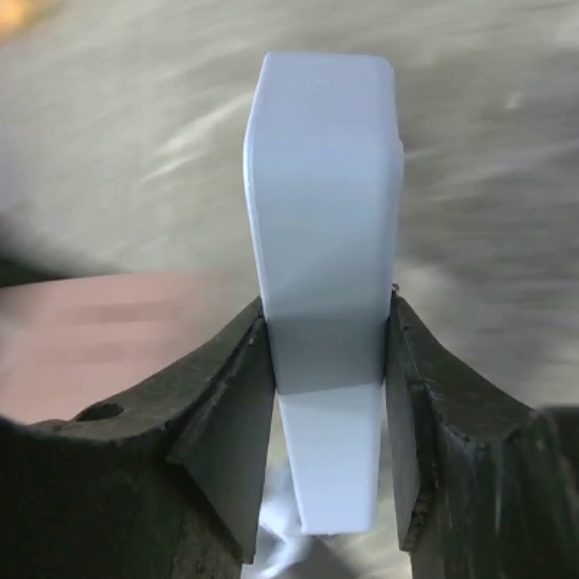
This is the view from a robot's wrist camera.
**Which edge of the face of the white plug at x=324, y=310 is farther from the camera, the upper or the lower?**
The lower edge

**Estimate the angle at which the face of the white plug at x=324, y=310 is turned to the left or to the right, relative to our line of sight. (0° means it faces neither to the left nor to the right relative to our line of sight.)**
3° to the left

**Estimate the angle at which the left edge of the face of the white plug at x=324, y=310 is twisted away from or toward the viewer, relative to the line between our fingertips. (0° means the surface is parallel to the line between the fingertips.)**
1° toward the viewer

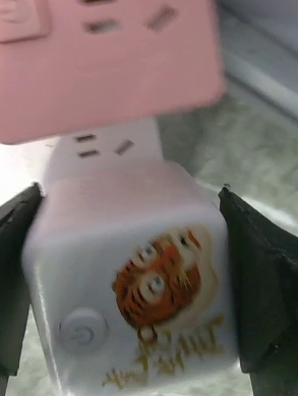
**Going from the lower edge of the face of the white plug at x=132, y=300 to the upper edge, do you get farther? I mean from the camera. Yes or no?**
No

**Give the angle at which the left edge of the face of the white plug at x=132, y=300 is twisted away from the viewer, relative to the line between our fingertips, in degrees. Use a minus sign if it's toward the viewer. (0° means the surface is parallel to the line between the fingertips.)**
-9

